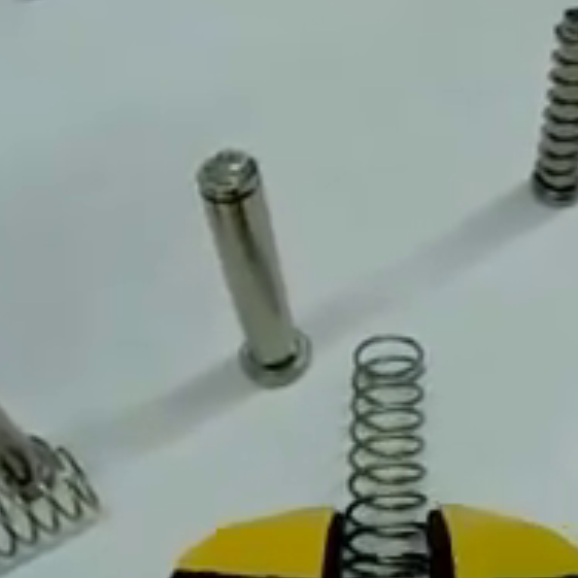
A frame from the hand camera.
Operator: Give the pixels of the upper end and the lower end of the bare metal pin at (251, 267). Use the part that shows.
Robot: (223, 150) and (282, 383)
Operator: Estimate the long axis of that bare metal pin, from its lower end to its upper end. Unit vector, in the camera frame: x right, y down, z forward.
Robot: [-0.13, -0.65, -0.75]
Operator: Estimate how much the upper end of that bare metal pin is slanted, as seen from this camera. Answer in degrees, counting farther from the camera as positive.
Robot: -48
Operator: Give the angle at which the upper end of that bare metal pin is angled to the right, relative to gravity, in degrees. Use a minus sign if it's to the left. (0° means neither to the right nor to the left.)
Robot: 1
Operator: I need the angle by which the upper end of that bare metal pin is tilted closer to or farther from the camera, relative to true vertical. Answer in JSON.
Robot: {"direction": "none", "degrees": 0}
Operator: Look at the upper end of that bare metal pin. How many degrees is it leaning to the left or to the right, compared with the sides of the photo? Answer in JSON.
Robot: {"direction": "left", "degrees": 14}
